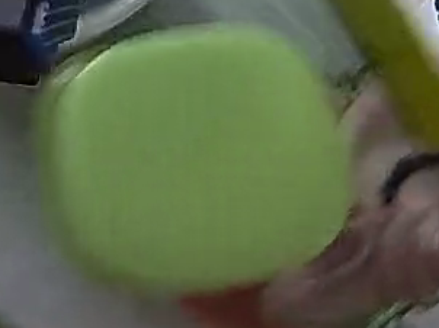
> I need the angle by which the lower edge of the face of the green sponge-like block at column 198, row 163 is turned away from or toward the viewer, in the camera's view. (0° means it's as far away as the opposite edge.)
0°
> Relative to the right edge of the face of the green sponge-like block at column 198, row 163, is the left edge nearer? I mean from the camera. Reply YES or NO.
YES
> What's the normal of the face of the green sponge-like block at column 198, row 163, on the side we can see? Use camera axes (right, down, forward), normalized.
[0.21, 0.00, -0.98]
